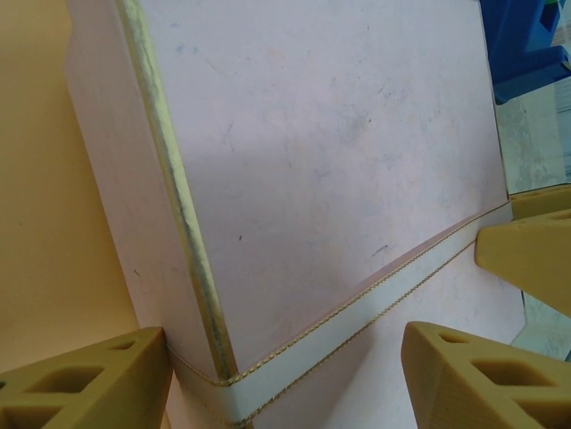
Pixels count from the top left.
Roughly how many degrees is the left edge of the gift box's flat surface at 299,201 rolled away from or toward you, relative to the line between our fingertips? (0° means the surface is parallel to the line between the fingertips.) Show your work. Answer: Normal (right, down, forward): (0.63, -0.05, -0.78)
Line between the fingertips: (1.00, 0.01, 0.00)
Result: 39° toward me.
